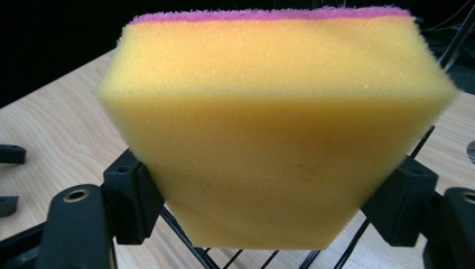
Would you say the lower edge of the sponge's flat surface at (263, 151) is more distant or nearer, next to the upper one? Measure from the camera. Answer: More distant
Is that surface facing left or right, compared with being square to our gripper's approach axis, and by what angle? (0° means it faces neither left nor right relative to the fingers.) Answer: Left by 5 degrees
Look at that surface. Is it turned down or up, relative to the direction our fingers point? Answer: Down
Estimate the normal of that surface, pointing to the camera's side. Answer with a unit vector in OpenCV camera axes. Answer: x=-0.07, y=0.77, z=-0.63
